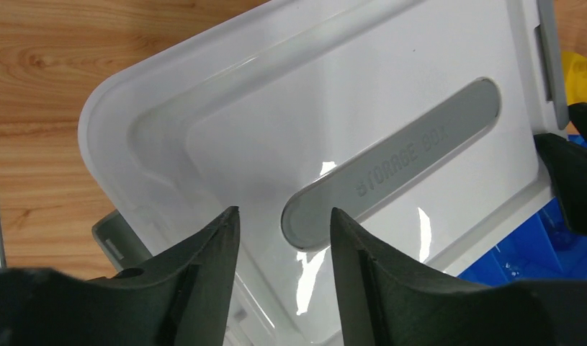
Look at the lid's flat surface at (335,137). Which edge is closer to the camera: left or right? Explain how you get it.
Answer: Normal (right, down, forward): [0.36, 0.17, -0.92]
Result: left
